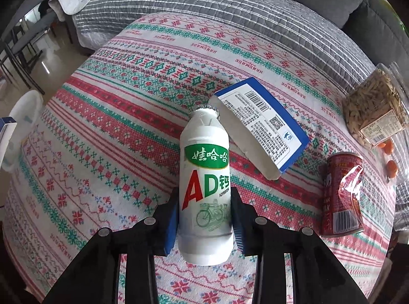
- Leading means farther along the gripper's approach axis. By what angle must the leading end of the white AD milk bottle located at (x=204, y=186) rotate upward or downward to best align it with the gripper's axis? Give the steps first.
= Ends: upper (x=203, y=106); lower (x=207, y=265)
Axis, lower to upper (right, down, forward): [-0.02, -0.95, 0.32]
Fingers: [0.01, -0.26, 0.97]
Result: Turn it down by 57 degrees
